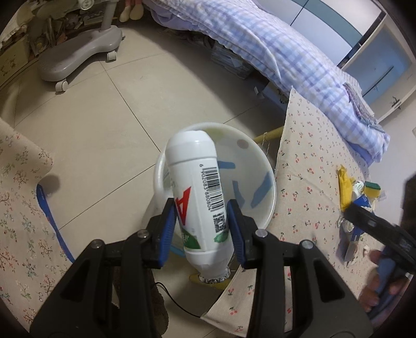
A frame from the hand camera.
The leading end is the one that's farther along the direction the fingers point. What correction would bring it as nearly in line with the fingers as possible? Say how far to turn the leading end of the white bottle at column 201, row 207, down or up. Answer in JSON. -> {"turn": "down", "degrees": 68}
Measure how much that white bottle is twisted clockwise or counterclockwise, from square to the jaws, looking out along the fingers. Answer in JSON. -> {"direction": "counterclockwise", "degrees": 11}
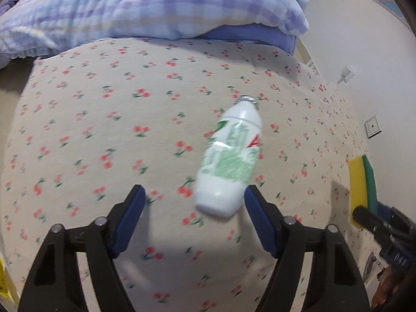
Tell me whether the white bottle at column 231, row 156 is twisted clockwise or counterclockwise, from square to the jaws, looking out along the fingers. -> clockwise
